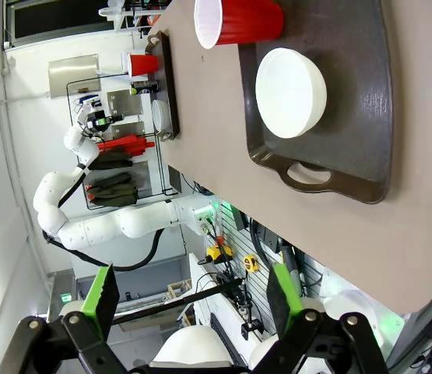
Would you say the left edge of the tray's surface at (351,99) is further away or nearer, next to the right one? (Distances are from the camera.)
Further away.
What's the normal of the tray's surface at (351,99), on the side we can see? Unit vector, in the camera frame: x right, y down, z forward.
(-0.90, 0.20, -0.38)
